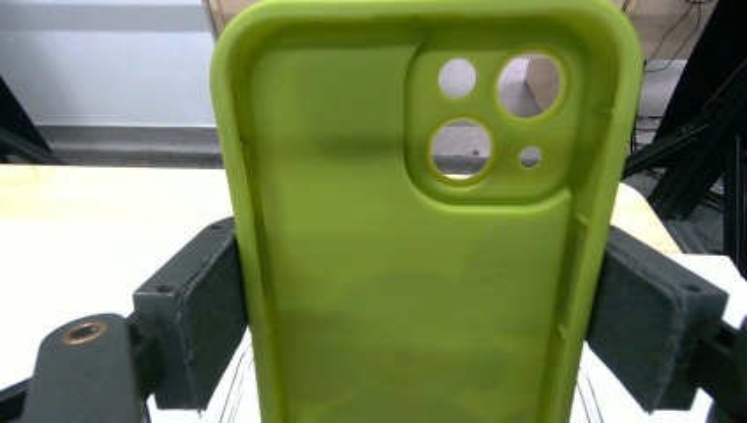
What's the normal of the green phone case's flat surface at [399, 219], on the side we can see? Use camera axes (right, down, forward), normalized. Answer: (-0.04, 0.32, -0.95)
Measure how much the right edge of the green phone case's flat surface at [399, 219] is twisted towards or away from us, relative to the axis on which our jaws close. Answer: Towards by 3°.
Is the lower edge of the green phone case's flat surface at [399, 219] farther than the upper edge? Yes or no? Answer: Yes.
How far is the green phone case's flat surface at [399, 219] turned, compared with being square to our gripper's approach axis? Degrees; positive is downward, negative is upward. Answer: 1
